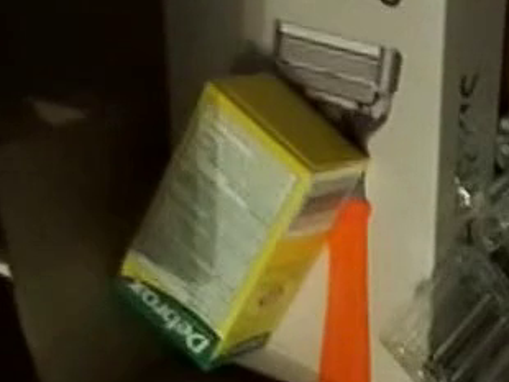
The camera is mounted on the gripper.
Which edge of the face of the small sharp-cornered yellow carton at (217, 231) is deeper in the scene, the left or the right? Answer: the left edge
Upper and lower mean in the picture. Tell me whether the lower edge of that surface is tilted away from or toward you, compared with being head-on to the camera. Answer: away from me
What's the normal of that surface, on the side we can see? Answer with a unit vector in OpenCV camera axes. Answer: [-0.66, 0.26, -0.70]
